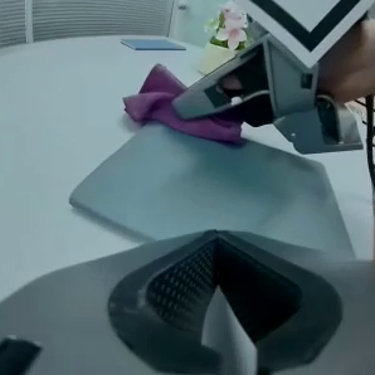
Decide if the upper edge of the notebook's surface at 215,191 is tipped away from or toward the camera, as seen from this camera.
away from the camera
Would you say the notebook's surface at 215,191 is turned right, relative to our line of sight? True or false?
true
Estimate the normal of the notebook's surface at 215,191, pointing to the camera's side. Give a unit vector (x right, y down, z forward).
(0.13, -0.63, -0.76)
